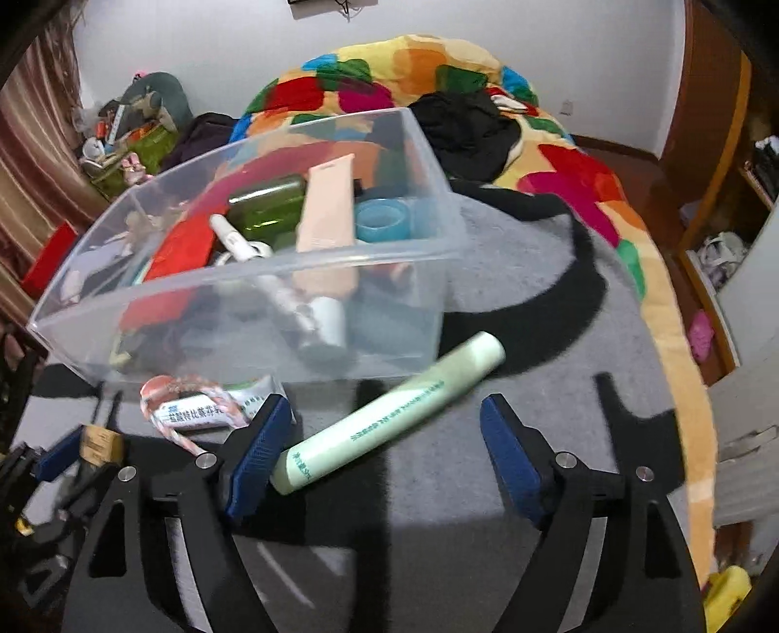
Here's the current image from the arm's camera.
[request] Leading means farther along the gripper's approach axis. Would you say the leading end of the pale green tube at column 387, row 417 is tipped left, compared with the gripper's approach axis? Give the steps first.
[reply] Ends: right column 499, row 340; left column 270, row 483
Axis, left to right (right, down, forward): x=0.83, y=-0.46, z=0.30
Fingers: x=-0.02, y=-0.23, z=0.97
Result: no
